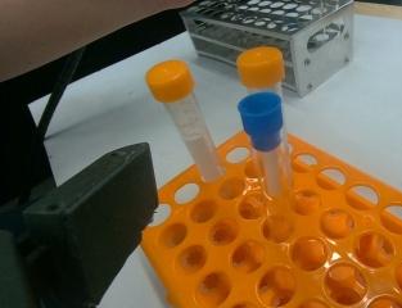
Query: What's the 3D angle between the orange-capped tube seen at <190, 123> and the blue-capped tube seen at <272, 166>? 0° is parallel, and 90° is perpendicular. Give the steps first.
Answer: Ends: upper <162, 62>; lower <217, 179>
Axis, lower to upper (right, down, forward): x=-0.30, y=-0.62, z=-0.72
Other ends: upper <259, 92>; lower <286, 241>
Other axis, lower to upper: x=-0.29, y=-0.71, z=-0.65
Result: 6 deg
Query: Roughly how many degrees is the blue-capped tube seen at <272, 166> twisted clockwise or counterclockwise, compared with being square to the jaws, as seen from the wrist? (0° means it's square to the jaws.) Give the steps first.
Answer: Ends: lower <286, 241>; upper <259, 92>
Axis, upper to lower (right, down, forward): x=0.29, y=0.71, z=0.65
Fingers: x=0.23, y=-0.31, z=0.92
Result: 9 deg counterclockwise
